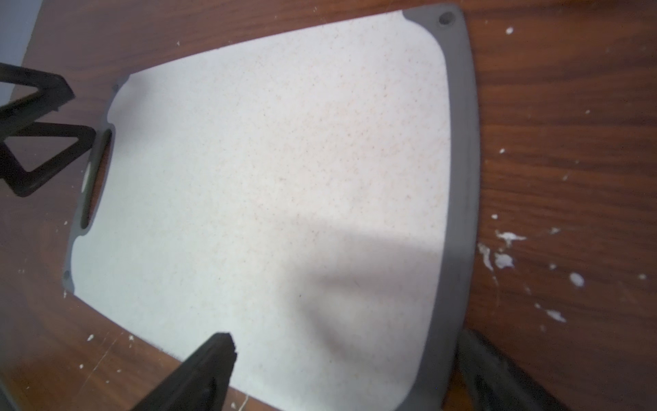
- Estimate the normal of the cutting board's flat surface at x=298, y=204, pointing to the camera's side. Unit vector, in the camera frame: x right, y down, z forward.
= x=-0.42, y=-0.18, z=-0.89
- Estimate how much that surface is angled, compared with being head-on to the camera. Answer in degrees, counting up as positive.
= 12
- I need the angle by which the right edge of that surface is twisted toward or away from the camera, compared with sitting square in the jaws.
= 22° toward the camera
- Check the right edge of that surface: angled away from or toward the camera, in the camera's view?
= Toward the camera
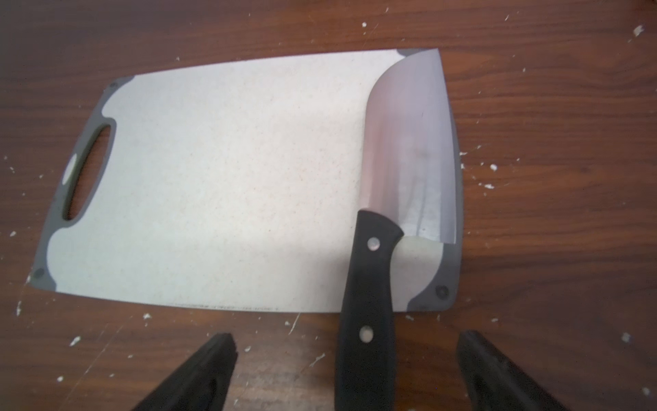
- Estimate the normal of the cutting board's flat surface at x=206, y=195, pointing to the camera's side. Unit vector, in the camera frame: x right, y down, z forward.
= x=-0.17, y=-0.33, z=-0.93
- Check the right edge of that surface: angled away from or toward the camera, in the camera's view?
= Toward the camera
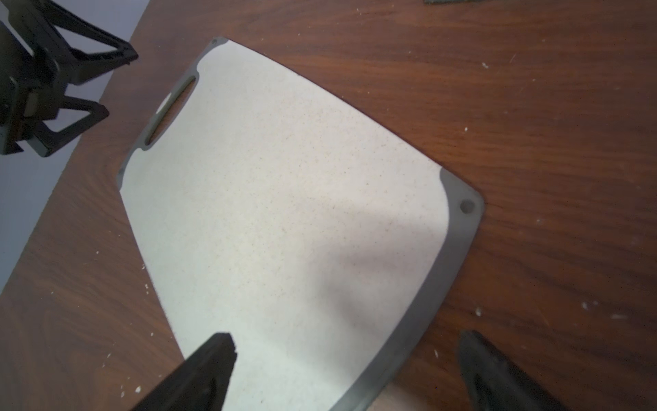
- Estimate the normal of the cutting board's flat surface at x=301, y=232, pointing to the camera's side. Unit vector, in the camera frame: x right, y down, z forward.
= x=-0.40, y=-0.31, z=-0.86
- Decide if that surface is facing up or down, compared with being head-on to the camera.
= Up
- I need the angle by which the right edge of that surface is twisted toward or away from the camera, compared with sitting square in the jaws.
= 21° toward the camera
